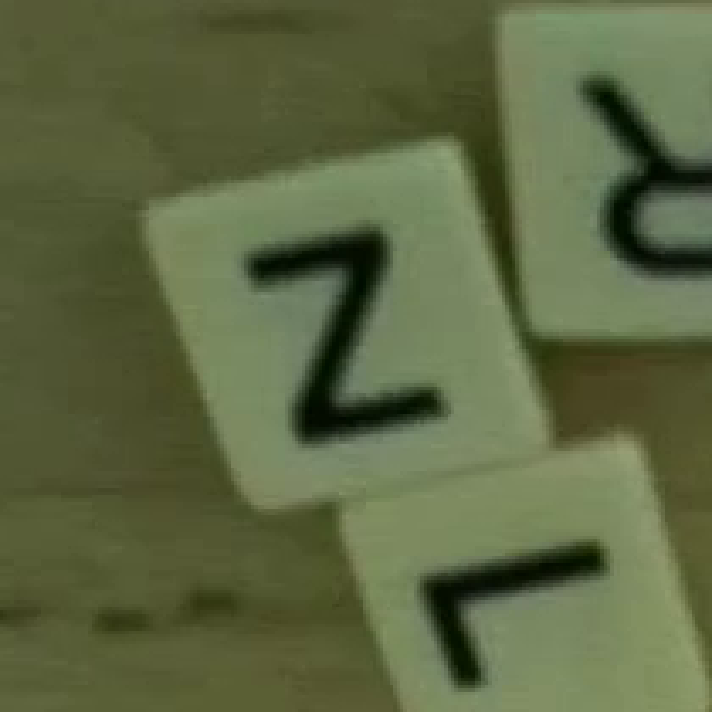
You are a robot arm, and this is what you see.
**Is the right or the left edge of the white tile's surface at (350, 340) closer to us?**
Right.

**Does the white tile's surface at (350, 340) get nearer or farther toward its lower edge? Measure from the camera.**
Farther.

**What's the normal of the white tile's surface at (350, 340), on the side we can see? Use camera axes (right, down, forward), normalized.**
[-0.21, 0.25, -0.95]

